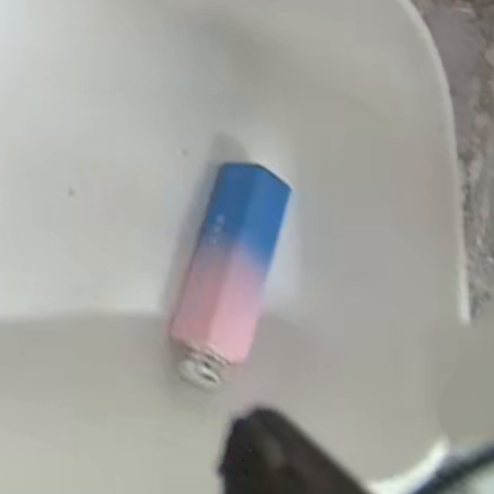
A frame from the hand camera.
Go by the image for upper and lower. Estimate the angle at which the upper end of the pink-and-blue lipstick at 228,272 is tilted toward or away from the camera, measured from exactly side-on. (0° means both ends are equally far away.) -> 13 degrees away.
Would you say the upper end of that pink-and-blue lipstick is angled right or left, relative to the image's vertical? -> Right.
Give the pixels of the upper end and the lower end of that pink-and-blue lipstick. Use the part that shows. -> 259,164 and 197,383
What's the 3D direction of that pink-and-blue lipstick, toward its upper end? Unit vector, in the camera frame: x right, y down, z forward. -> x=0.31, y=-0.92, z=0.24
